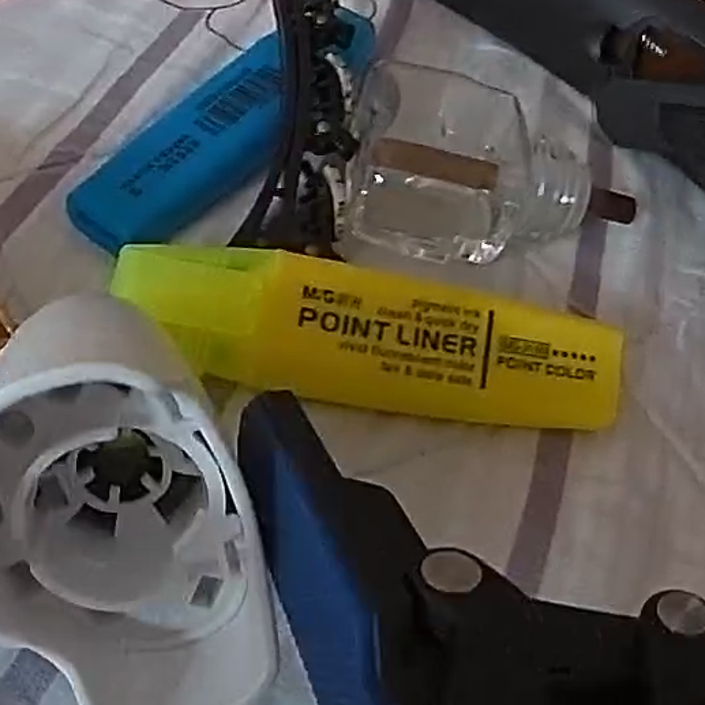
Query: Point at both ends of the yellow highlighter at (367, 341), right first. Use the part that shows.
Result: (622, 388) and (110, 288)
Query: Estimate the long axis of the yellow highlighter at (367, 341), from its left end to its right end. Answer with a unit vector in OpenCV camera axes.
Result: (0.97, 0.20, 0.16)
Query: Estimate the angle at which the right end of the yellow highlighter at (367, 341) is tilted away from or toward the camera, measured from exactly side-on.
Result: Away by 11°
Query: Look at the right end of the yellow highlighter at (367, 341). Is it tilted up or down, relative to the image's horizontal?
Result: Down
